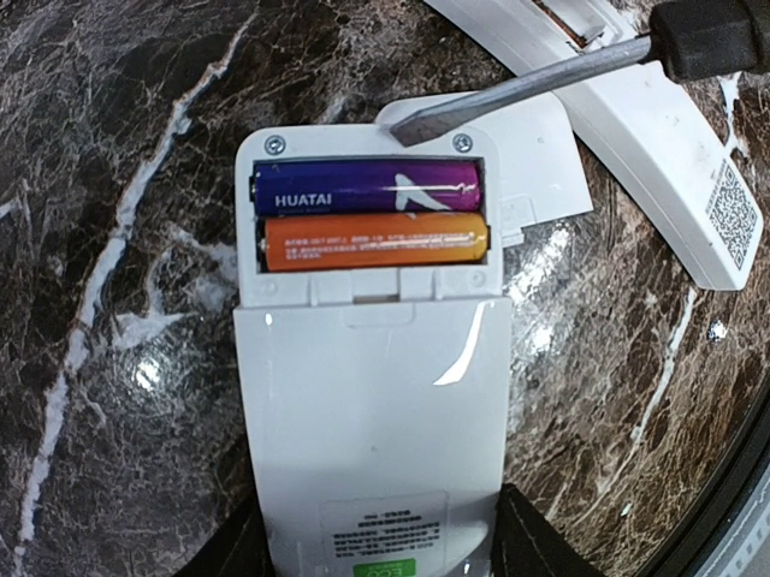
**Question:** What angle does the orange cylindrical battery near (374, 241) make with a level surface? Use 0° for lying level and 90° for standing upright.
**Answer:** 2°.

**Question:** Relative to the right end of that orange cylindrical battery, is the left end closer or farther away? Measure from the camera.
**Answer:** Closer.

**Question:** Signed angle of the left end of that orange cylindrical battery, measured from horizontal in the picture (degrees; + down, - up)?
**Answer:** 2

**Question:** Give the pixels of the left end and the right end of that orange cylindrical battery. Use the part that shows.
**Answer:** (261, 247) and (488, 238)

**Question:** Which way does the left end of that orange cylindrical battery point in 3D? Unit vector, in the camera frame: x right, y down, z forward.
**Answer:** (-0.99, 0.06, -0.15)

